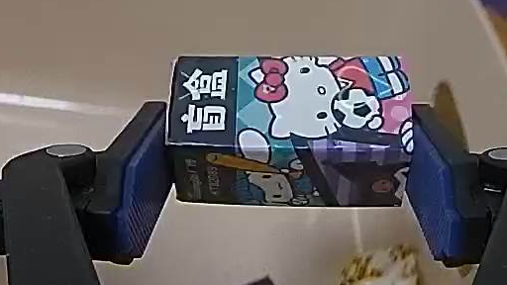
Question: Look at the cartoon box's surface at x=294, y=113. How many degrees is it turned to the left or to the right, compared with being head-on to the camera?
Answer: 0 degrees

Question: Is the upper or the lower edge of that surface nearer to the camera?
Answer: lower

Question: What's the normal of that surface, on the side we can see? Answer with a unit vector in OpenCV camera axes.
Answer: [-0.03, -0.61, -0.79]

